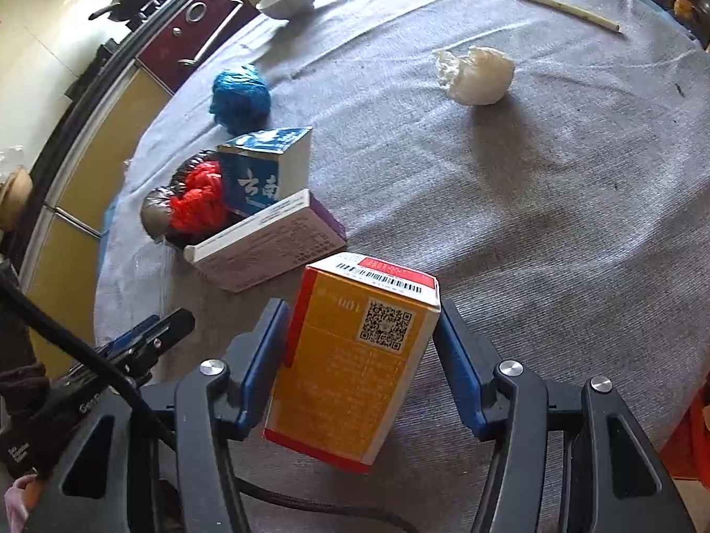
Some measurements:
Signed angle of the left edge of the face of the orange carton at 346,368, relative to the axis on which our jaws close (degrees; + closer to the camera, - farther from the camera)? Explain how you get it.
Normal (right, down, forward): (-0.17, 0.07, -0.98)
Line between the fingertips: (1.00, 0.00, 0.00)
Result: -10
